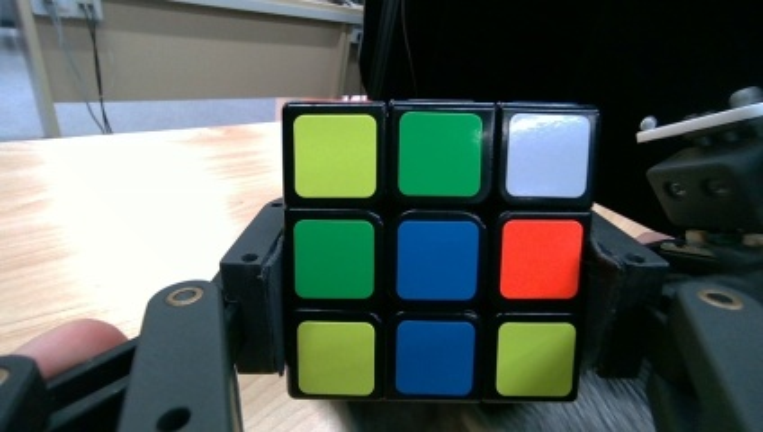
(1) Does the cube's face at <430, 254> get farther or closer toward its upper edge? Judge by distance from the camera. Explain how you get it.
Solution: Normal (right, down, forward): [-0.04, 0.14, -0.99]
Result: Closer
